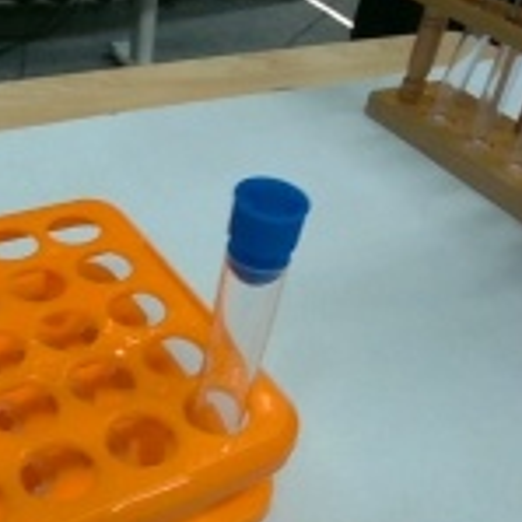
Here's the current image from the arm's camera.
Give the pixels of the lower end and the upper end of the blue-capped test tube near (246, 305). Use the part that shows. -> (213, 432) and (278, 180)
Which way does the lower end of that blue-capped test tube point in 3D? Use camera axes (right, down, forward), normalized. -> (-0.20, 0.76, 0.62)
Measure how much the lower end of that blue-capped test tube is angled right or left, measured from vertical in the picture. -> left by 14 degrees
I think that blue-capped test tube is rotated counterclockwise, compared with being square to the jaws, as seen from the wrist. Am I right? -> nope
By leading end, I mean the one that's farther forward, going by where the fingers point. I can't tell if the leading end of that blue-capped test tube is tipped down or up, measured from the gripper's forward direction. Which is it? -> down
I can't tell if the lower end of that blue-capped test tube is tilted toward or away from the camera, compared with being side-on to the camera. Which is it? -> away
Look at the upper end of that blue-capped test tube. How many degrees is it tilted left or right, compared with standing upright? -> right by 1 degree
